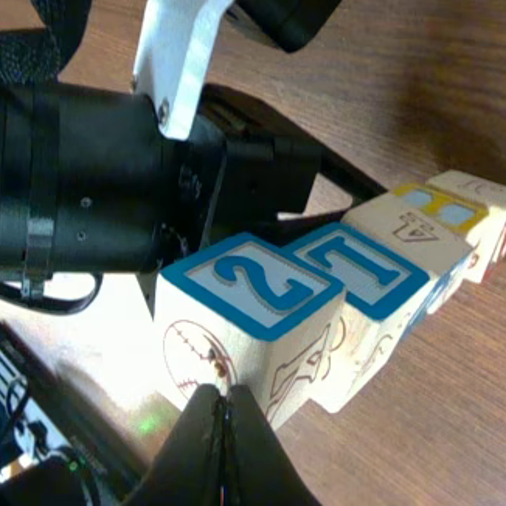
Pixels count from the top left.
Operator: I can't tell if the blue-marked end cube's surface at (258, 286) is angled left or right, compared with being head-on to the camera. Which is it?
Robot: Right.
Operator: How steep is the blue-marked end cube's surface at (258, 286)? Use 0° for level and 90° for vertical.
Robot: 83 deg.
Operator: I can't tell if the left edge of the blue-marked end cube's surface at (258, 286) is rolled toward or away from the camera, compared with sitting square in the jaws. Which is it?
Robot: Toward.
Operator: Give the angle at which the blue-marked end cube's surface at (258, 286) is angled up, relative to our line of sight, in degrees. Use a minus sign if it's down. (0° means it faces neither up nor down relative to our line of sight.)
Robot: 54
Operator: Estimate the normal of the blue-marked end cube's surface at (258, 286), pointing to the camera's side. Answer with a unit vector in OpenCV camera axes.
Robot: (0.20, -0.82, -0.53)
